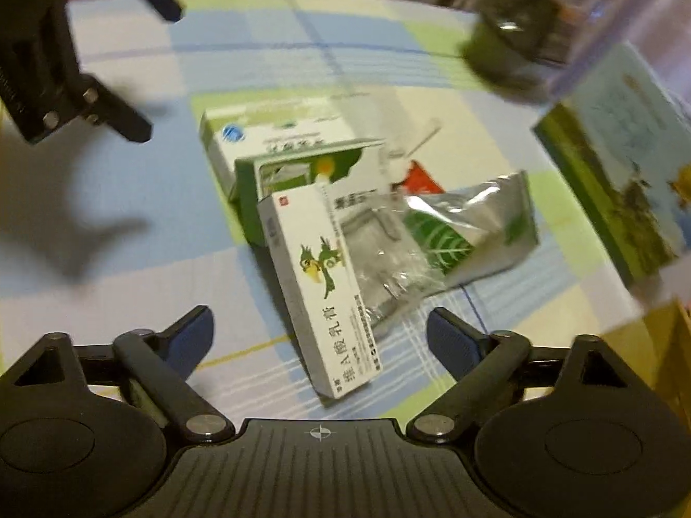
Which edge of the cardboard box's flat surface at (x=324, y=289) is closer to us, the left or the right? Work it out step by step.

Normal (right, down, forward): [0.50, -0.10, -0.86]
Result: the left edge

